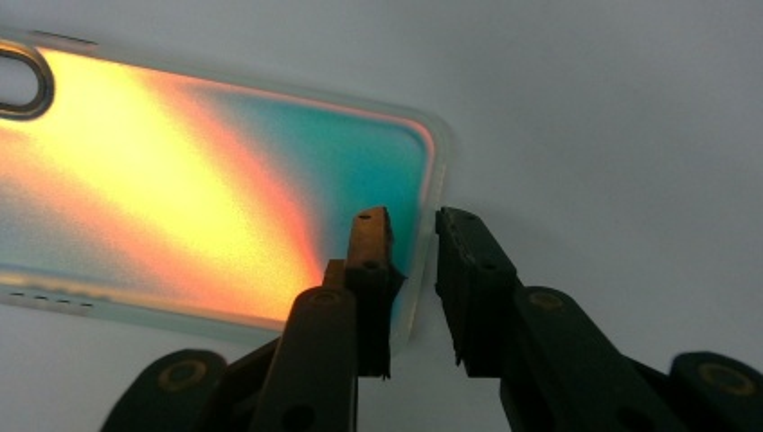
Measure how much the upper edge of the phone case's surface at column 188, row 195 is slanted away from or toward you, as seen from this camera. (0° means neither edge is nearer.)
5 degrees toward me
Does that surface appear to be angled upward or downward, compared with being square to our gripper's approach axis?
upward
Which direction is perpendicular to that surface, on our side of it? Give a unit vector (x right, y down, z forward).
[0.02, 0.13, -0.99]
